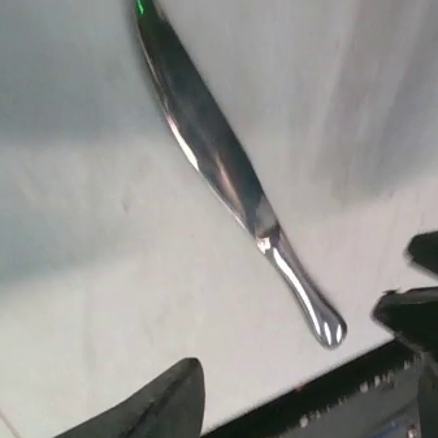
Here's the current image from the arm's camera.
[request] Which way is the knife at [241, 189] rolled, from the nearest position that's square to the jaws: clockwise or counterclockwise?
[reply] Counterclockwise
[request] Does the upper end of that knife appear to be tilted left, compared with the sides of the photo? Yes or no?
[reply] Yes
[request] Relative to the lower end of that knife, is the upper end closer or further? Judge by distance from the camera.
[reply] Closer
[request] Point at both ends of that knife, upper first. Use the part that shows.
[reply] [126, 5] and [338, 345]
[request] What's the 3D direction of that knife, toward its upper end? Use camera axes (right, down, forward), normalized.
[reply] [-0.42, -0.59, -0.69]
